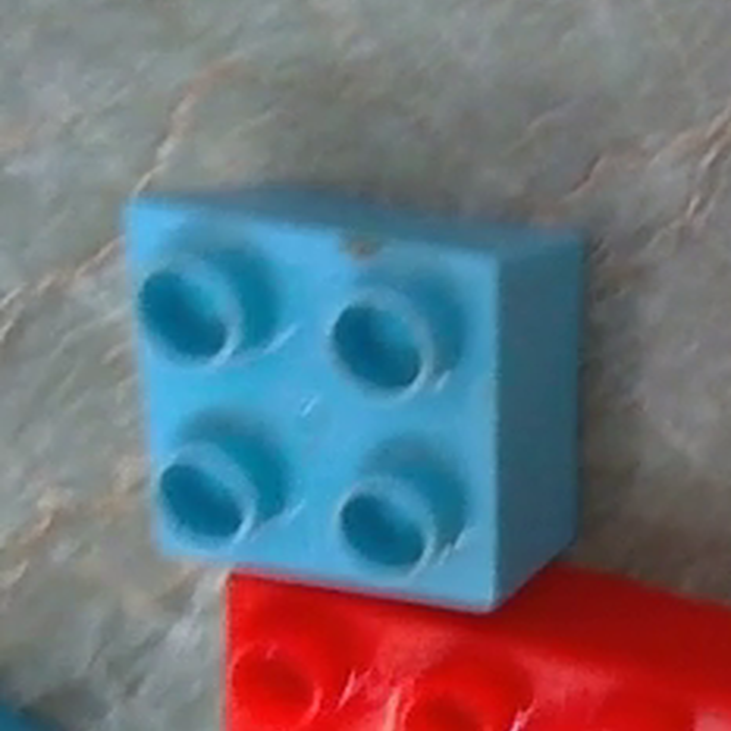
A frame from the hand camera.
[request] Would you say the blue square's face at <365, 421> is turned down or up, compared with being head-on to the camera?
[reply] Down
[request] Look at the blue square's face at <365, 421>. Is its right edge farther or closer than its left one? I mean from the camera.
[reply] Closer
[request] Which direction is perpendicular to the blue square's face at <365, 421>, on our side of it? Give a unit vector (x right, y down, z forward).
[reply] [-0.50, 0.18, -0.85]
